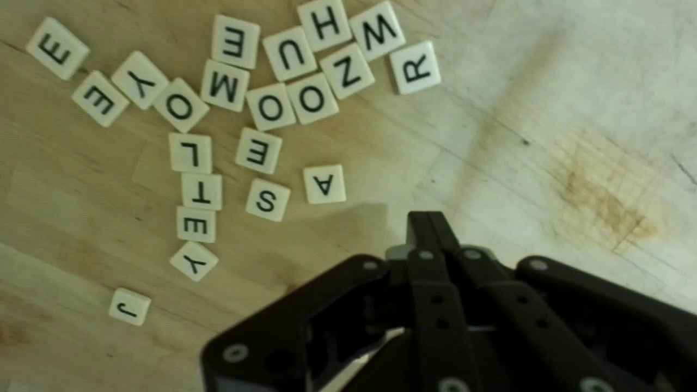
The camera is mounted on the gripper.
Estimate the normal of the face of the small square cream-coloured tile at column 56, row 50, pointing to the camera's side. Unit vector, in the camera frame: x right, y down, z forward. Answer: [0.02, 0.37, -0.93]
